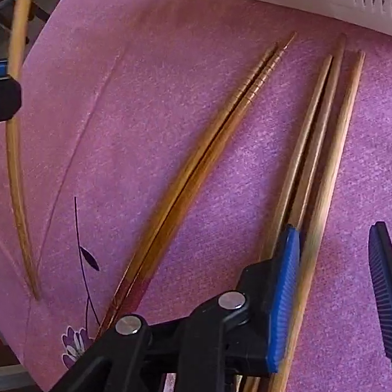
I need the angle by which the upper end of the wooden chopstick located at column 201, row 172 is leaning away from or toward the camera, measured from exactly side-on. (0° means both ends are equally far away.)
Toward the camera by 7 deg
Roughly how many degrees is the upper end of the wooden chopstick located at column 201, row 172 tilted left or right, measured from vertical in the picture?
Right by 31 deg
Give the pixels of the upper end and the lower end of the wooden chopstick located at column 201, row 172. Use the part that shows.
column 293, row 33 and column 124, row 318
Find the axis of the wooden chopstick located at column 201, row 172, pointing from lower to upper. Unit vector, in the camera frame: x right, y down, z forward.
(0.51, -0.85, -0.16)
